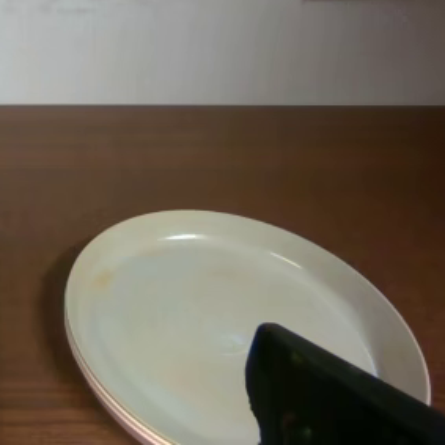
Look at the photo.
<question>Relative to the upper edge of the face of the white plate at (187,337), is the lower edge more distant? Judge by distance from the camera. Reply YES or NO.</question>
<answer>NO</answer>
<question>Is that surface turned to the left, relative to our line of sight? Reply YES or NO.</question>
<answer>NO</answer>
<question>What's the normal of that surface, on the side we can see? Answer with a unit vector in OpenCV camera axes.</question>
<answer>x=0.23, y=-0.79, z=-0.57</answer>
